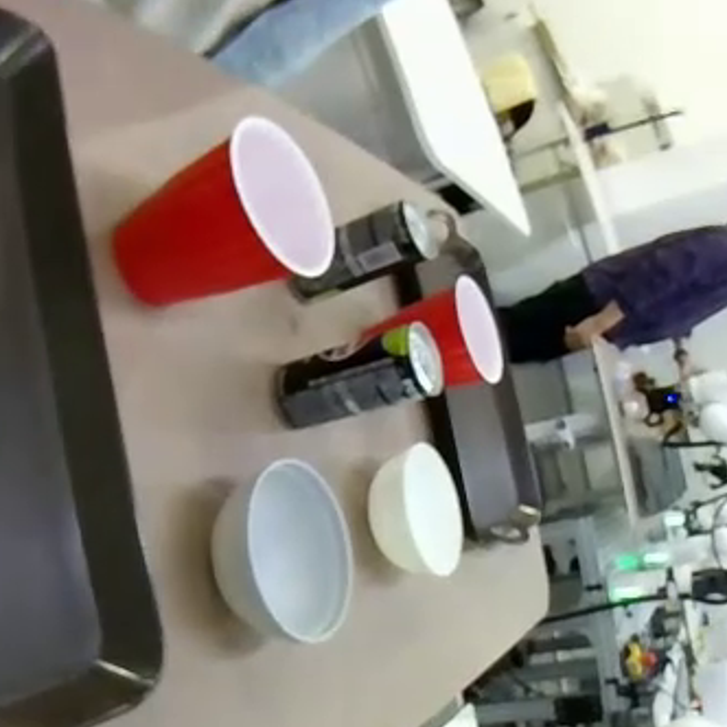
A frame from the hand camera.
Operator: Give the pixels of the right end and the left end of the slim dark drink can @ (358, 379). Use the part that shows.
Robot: (440, 359) and (276, 400)
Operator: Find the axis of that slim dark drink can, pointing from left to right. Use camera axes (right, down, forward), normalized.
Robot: [0.88, -0.23, -0.42]
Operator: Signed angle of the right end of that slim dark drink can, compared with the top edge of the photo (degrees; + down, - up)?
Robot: -14
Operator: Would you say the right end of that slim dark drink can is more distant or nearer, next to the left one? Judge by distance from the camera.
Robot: nearer
